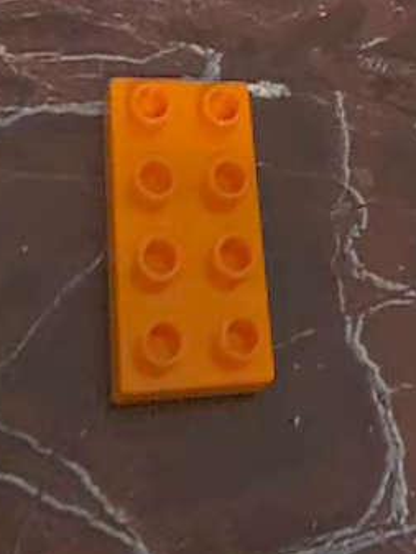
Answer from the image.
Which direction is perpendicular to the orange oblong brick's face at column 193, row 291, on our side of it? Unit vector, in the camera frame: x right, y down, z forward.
x=0.24, y=-0.27, z=-0.93
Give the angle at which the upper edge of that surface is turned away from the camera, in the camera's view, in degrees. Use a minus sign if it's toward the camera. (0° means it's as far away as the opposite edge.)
15
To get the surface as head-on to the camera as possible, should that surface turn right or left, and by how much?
turn it 14° left
